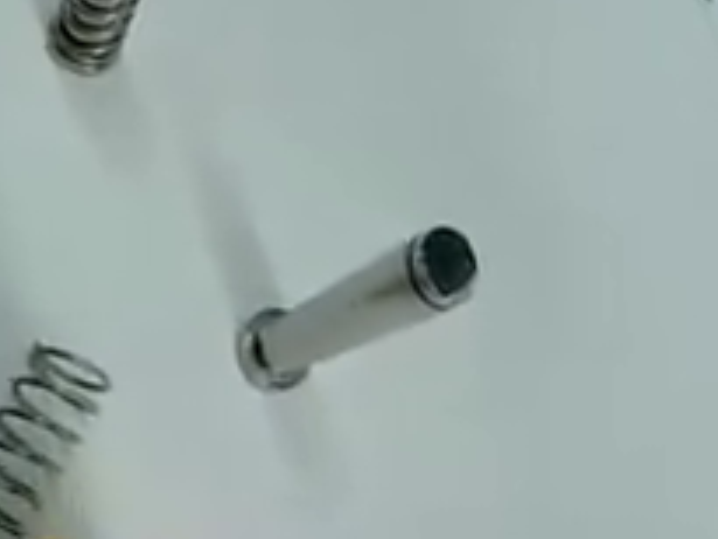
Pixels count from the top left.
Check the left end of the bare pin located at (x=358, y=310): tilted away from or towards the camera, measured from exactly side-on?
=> Away from the camera
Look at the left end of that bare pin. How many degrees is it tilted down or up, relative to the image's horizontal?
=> 26 degrees down
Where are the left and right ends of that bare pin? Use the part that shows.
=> (x=239, y=365) and (x=474, y=250)
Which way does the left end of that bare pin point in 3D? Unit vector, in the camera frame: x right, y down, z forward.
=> x=-0.54, y=0.29, z=0.79
